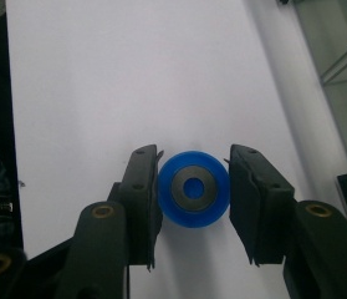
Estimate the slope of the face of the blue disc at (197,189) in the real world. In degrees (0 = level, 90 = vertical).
8 degrees

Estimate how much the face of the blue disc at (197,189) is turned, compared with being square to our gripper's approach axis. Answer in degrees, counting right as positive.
-2

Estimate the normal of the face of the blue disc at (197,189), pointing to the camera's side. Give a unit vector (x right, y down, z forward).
(-0.01, -0.08, -1.00)

